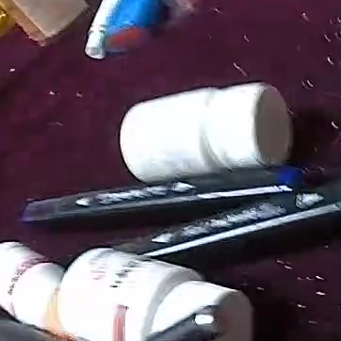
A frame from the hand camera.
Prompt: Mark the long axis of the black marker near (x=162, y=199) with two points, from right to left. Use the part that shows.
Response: (x=303, y=182) and (x=22, y=219)

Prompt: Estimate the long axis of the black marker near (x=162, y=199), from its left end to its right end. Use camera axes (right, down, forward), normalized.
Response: x=0.76, y=-0.12, z=-0.64

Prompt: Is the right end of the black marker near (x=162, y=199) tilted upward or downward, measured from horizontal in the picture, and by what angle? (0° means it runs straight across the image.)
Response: up by 8 deg

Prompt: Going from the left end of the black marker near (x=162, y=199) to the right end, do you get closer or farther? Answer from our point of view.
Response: closer

